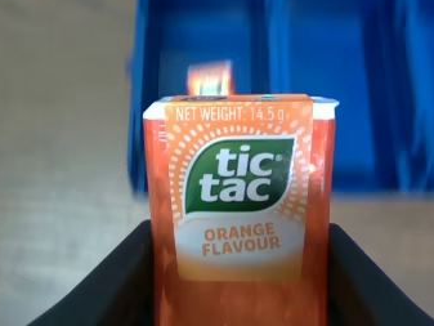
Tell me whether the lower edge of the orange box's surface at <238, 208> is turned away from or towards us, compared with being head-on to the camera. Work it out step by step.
Normal (right, down, forward): x=-0.07, y=0.23, z=-0.97
Result: Away from us
